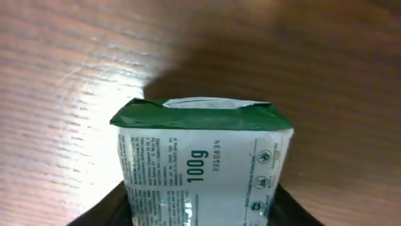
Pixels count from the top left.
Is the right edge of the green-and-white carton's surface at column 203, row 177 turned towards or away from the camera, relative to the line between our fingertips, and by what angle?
0°.
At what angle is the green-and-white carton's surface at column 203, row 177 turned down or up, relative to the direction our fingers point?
5° up.
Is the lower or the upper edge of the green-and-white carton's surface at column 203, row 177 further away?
Lower.
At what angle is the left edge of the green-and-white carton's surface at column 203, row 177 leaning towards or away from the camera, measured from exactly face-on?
2° towards.
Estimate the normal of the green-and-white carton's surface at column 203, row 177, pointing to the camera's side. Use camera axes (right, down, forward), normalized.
[0.01, 0.34, -0.94]
